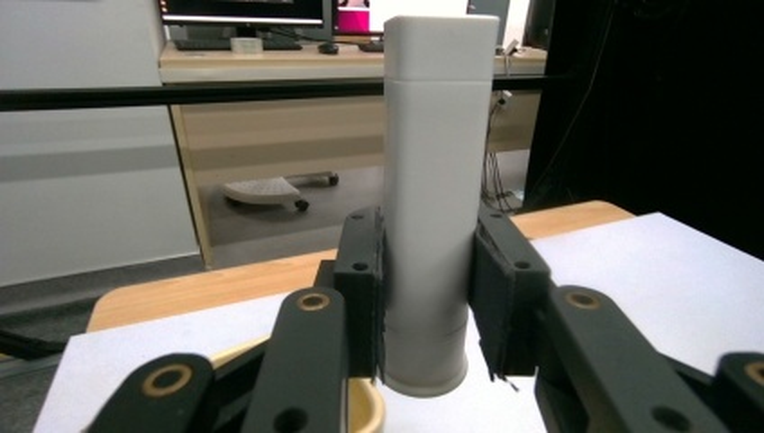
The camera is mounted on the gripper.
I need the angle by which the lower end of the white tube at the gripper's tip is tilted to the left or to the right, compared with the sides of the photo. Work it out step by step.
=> Ends: lower (417, 395); upper (445, 16)
Result: left by 4°
